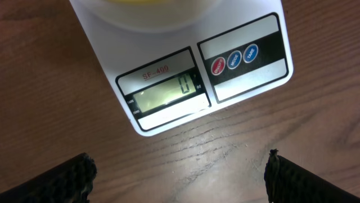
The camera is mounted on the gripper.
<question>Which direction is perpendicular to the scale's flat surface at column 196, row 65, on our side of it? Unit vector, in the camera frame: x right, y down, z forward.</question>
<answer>[0.05, 0.31, -0.95]</answer>
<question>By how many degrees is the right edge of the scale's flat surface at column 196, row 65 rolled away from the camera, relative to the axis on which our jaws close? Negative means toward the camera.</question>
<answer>3</answer>
